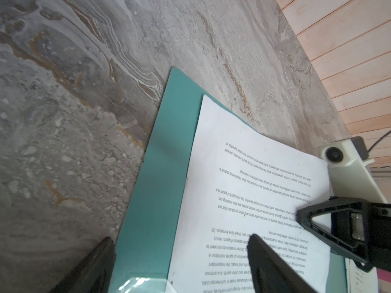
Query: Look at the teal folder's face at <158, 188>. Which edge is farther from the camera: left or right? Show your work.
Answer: Normal (right, down, forward): [0.63, -0.14, -0.76]
Result: right
